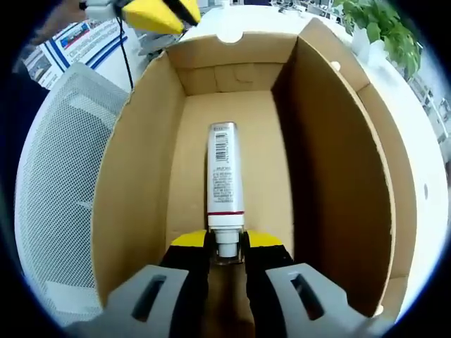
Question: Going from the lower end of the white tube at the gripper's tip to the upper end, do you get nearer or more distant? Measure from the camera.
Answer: more distant

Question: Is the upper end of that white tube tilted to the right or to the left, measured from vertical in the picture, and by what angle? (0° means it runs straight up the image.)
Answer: to the left by 1°

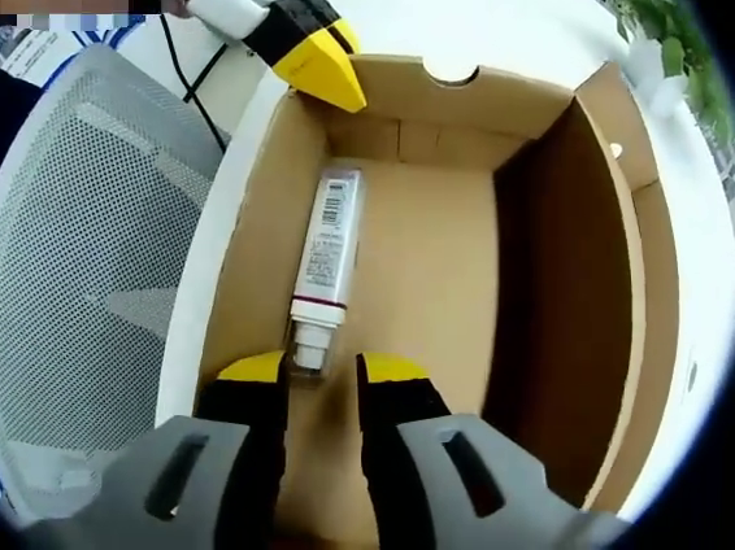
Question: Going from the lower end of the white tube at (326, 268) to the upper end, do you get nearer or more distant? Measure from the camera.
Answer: more distant

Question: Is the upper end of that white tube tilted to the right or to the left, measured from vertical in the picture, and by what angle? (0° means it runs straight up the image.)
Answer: to the right by 10°

